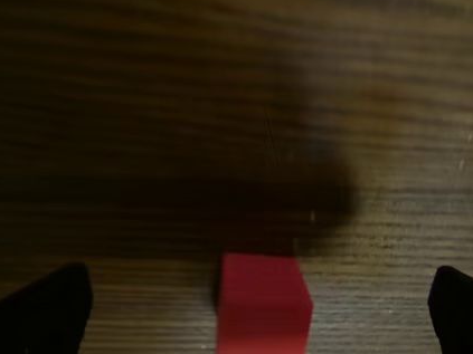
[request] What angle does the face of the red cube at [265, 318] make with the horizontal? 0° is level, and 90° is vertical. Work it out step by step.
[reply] Normal (right, down, forward): [-0.01, 0.18, -0.98]
Up: [0.01, 0.23, -0.97]
Result: 3°
